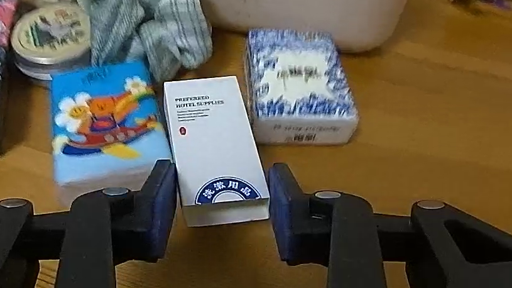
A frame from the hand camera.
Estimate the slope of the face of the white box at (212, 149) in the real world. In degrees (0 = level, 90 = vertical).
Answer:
4 deg.
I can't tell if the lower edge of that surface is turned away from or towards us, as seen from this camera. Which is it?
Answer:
Towards us.
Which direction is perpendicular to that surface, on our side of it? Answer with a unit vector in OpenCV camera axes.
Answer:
(0.10, -0.60, -0.80)
